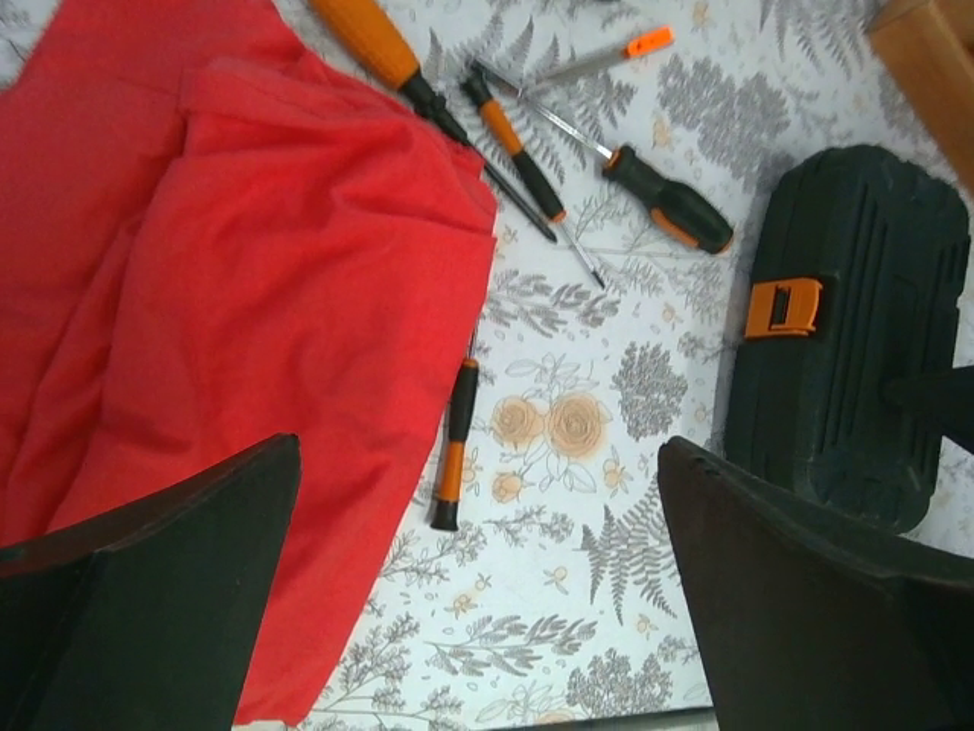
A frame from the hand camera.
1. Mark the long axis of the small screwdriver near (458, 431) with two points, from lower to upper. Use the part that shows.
(443, 530) and (474, 335)
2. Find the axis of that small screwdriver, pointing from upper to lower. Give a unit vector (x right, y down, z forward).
(-0.15, 0.98, -0.10)
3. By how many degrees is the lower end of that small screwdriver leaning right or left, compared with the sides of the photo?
left by 9°
